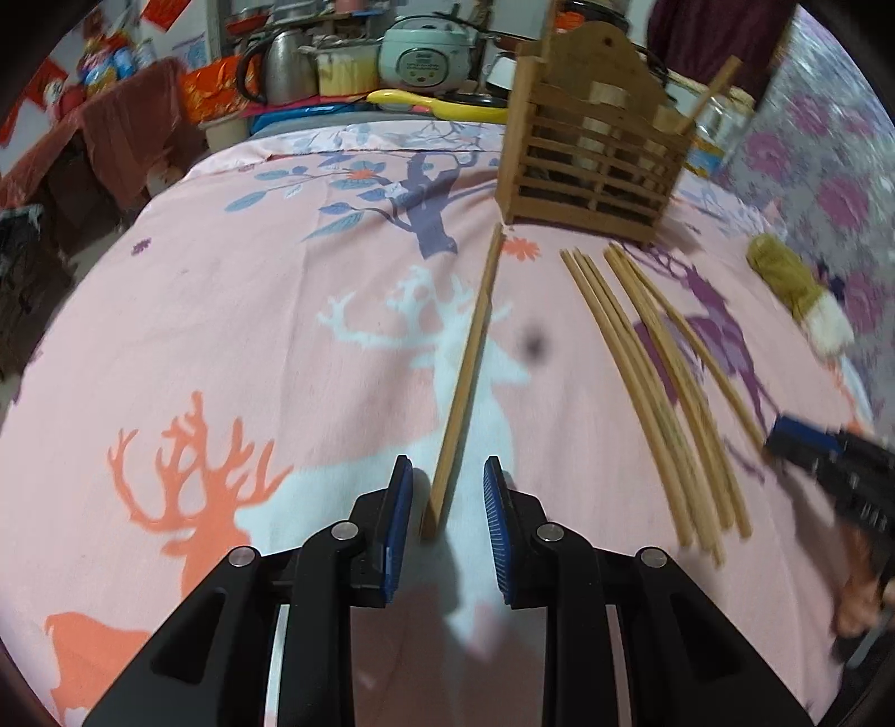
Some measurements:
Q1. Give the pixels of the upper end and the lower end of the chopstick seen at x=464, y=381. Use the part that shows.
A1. x=500, y=222 and x=426, y=540

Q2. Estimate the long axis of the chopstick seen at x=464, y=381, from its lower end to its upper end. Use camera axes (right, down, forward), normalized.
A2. (0.21, -0.76, 0.61)

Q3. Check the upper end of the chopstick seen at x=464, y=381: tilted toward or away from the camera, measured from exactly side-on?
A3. Away from the camera.

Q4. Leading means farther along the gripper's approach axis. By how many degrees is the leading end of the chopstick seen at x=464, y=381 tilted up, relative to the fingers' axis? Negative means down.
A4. 39

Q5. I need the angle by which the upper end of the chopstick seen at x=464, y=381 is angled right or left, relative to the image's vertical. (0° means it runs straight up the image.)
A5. 13 degrees right.

